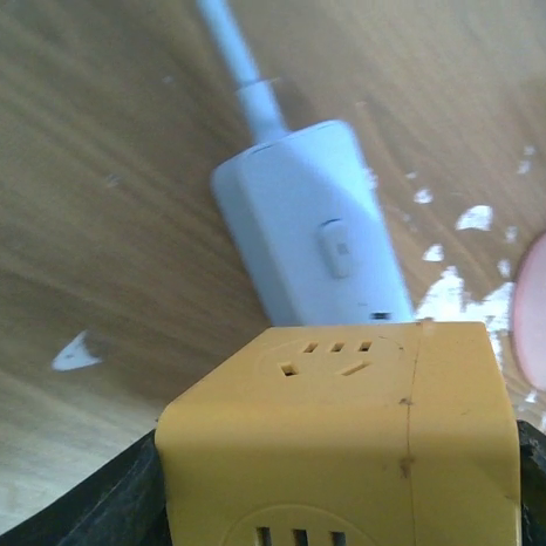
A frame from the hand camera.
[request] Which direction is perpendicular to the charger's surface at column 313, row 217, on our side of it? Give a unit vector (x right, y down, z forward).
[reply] [0.47, 0.04, -0.88]
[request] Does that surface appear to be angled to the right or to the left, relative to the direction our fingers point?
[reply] Right.
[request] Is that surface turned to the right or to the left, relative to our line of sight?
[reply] Right.
